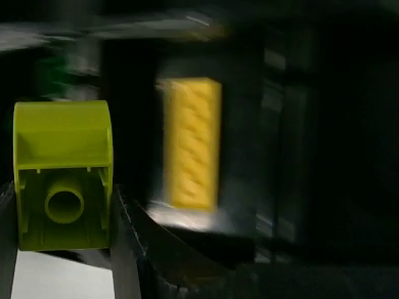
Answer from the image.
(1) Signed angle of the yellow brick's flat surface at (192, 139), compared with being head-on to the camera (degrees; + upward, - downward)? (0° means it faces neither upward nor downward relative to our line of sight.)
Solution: -3
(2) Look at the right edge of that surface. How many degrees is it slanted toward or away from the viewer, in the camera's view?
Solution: toward by 8 degrees
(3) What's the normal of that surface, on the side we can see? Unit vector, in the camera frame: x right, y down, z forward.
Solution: (-0.13, 0.07, -0.99)
